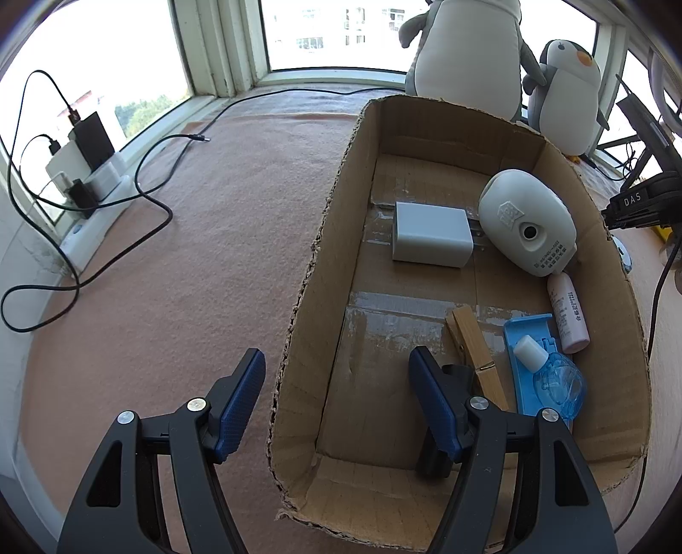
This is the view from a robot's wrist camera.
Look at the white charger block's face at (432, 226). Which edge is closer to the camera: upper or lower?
the lower edge
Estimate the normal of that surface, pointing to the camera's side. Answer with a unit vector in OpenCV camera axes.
x=-0.03, y=-0.52, z=-0.86
